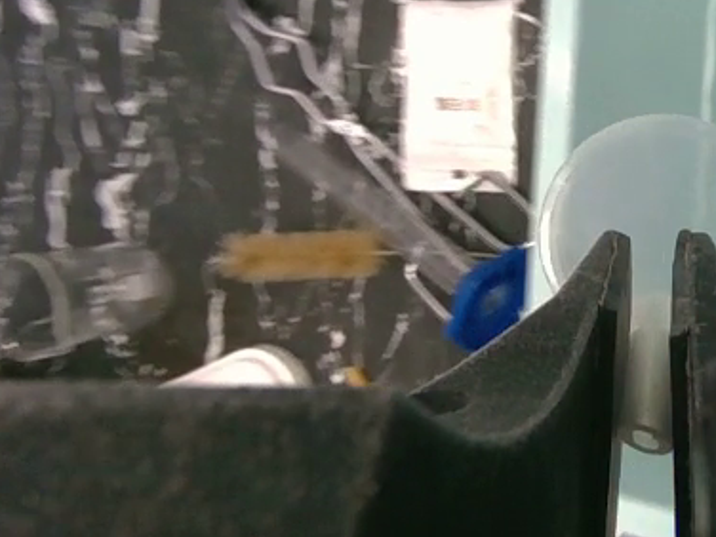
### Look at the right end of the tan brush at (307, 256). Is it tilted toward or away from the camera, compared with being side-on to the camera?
Toward the camera.

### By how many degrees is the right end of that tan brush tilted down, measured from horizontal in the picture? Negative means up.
-3

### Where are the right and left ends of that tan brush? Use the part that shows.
(389, 252) and (219, 260)

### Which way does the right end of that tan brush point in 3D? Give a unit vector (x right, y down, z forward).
x=0.83, y=-0.02, z=-0.56

